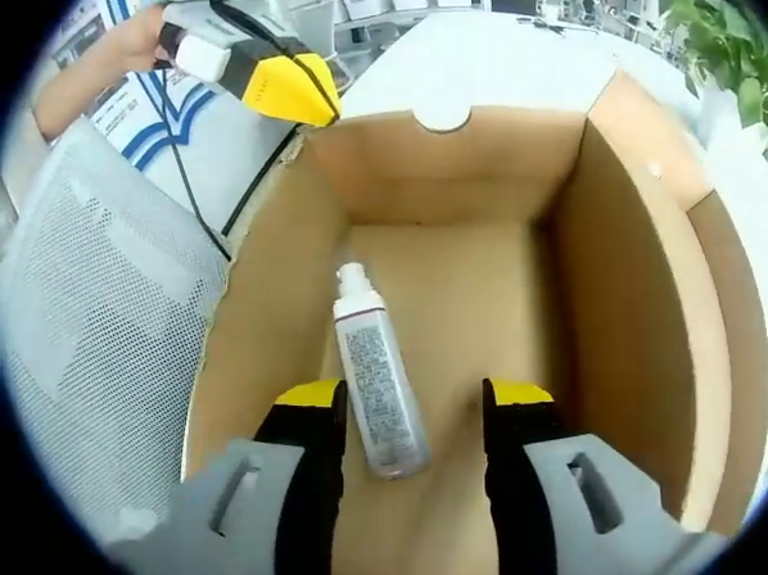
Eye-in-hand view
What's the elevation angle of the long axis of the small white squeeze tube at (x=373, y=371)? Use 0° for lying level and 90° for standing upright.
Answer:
6°
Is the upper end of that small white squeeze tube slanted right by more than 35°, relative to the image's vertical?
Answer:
No
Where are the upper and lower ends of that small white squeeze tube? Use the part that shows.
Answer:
(x=349, y=262) and (x=405, y=476)
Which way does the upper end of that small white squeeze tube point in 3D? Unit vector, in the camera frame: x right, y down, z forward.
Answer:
(-0.23, -0.89, 0.39)
